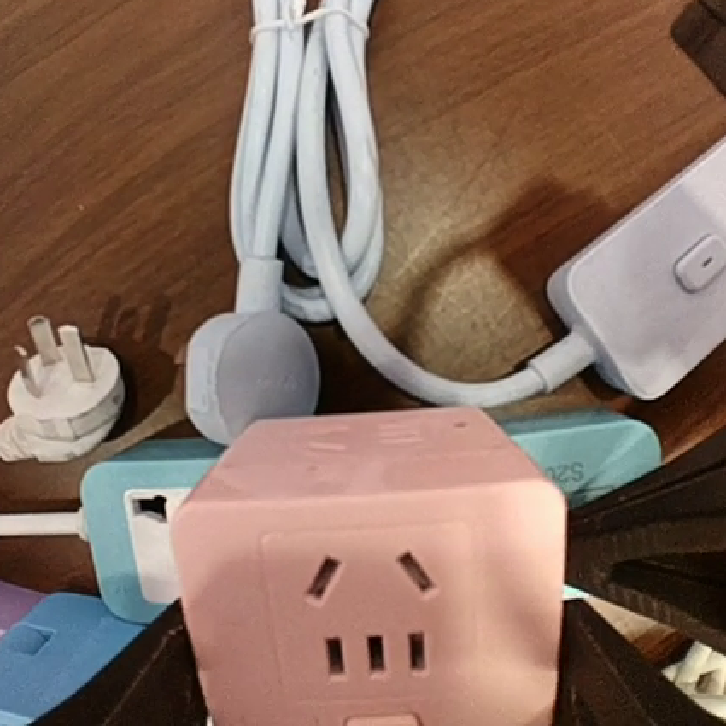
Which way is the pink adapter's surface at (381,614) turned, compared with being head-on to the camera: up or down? down
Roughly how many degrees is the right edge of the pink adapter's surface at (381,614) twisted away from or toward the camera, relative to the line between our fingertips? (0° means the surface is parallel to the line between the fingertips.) away from the camera by 1 degree
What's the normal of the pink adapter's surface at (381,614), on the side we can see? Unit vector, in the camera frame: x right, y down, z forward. [-0.02, 0.09, -1.00]
